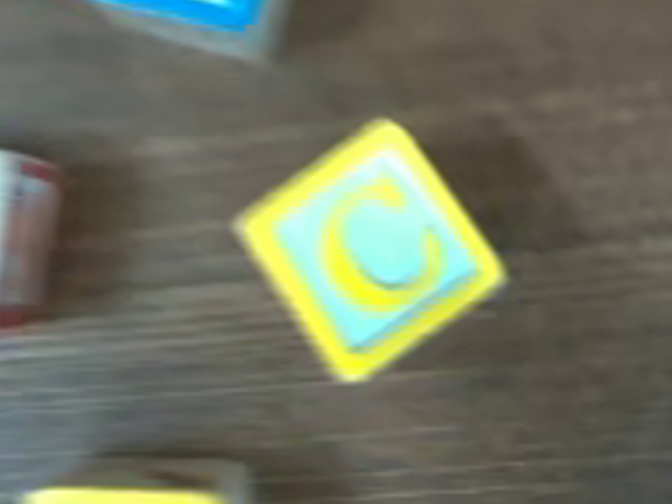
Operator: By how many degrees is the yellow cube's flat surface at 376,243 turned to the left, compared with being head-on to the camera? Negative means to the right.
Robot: 4
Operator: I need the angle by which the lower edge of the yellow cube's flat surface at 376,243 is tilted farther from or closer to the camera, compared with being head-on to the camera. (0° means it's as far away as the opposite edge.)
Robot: 0 deg.
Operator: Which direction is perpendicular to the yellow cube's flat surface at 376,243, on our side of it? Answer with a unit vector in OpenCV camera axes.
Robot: x=-0.11, y=0.00, z=-0.99
